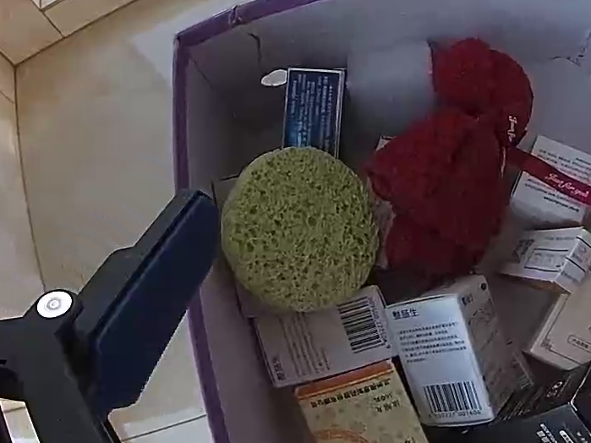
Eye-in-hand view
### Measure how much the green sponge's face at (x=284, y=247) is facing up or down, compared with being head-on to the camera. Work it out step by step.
Normal (right, down, forward): x=0.35, y=0.01, z=-0.94
Result: down by 3°

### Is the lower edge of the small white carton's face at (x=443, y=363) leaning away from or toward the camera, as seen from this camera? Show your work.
Normal (right, down, forward): x=-0.64, y=0.08, z=-0.77
Result: away from the camera

